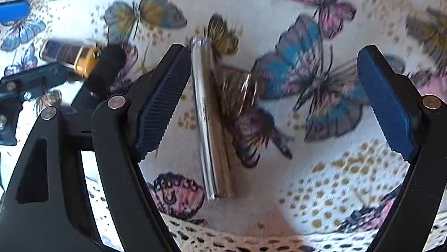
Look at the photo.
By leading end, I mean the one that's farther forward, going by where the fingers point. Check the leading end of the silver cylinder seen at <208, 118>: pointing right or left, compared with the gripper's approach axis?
Left
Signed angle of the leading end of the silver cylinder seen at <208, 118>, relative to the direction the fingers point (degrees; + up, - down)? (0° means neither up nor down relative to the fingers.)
31
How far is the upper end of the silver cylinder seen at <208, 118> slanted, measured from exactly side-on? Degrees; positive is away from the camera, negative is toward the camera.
18
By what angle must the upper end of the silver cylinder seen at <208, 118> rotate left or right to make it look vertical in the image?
Turn it right by 7°
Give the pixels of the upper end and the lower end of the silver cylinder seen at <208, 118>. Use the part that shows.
<201, 35> and <221, 198>
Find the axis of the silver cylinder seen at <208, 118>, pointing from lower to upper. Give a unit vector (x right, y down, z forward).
x=-0.12, y=-0.96, z=0.25
